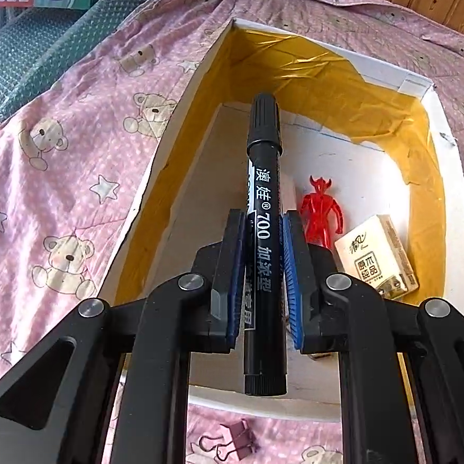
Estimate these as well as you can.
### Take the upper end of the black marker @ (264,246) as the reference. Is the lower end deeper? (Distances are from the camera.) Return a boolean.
False

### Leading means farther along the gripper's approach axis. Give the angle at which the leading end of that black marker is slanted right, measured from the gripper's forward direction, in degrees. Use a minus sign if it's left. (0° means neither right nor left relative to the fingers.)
0

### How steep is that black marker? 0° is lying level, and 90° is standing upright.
1 deg.

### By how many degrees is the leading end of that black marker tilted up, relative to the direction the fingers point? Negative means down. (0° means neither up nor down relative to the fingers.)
36

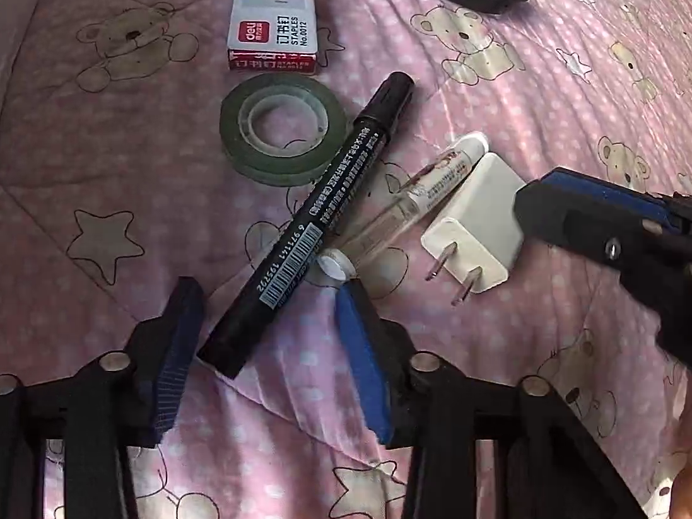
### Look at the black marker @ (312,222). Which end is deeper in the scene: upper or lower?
The upper end.

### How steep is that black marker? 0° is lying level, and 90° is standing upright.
0 deg.

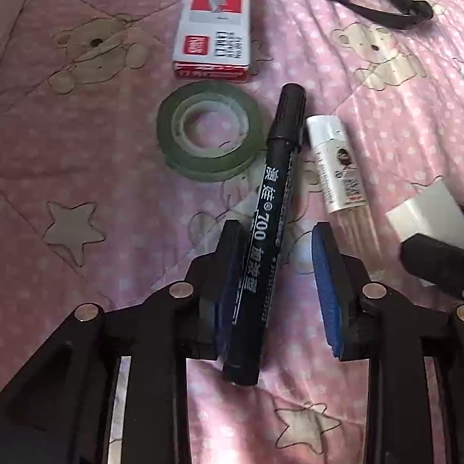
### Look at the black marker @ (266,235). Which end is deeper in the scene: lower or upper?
The upper end.

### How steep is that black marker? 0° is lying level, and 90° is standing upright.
2 deg.

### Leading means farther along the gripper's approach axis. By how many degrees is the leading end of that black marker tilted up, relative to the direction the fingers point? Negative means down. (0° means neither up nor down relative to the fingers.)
44

